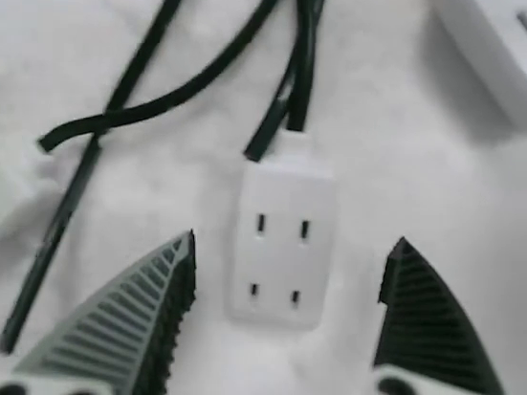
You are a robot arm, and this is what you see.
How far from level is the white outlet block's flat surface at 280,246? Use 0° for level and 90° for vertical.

2°.

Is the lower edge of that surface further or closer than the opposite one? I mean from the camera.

Further.

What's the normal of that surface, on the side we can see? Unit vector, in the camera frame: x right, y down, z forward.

x=-0.04, y=0.27, z=-0.96

